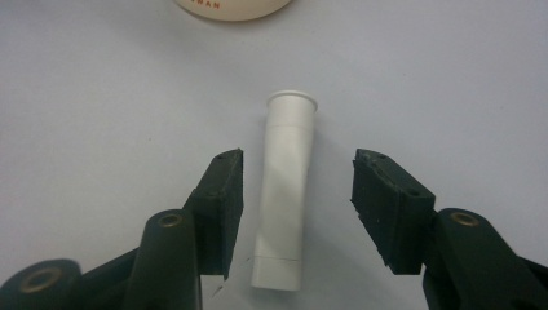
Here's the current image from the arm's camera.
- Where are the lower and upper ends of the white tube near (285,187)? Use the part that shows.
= (274,289) and (295,91)
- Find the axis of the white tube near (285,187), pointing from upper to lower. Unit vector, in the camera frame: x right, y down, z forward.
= x=-0.11, y=0.97, z=-0.21
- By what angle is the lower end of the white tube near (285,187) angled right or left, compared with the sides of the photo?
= 6 degrees left
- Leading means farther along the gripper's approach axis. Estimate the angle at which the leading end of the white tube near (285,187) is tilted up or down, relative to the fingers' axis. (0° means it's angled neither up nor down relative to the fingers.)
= 60 degrees up
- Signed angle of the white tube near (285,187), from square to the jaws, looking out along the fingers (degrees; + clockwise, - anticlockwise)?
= 7
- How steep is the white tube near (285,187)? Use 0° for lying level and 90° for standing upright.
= 9 degrees
